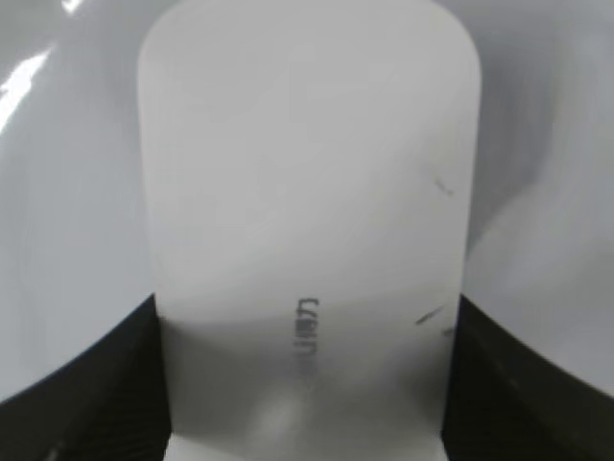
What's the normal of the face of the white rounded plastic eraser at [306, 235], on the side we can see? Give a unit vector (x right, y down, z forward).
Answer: [-0.04, 0.26, -0.96]
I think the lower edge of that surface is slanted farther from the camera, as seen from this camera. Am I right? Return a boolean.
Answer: True
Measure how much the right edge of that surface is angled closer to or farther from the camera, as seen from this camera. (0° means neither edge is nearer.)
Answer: 2° closer to the camera.
